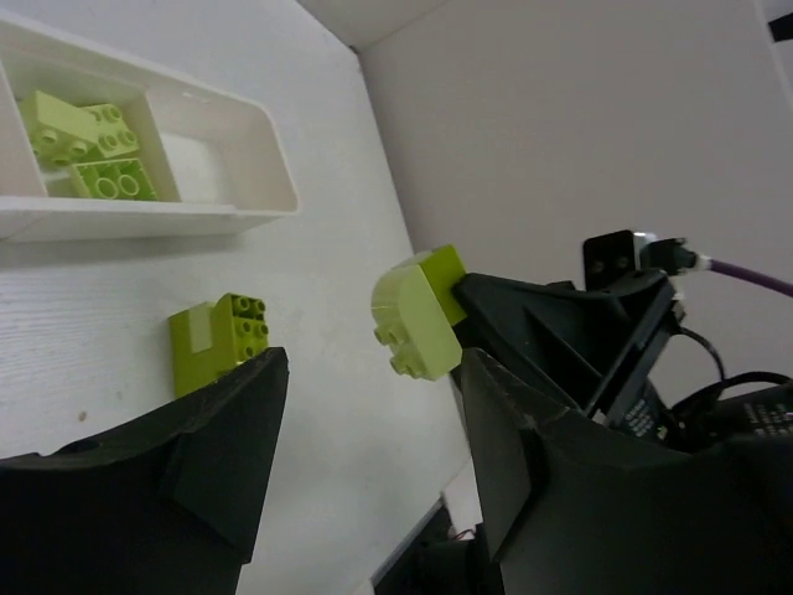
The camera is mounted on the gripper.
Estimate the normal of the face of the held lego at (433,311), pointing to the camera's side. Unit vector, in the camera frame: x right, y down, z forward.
x=0.45, y=-0.02, z=-0.89

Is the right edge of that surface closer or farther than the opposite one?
farther

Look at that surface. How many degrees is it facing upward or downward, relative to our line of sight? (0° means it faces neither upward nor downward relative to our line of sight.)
0 degrees

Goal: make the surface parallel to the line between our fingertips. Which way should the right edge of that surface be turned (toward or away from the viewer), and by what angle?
turn it toward the viewer by 28 degrees

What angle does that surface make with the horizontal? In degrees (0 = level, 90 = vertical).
41 degrees

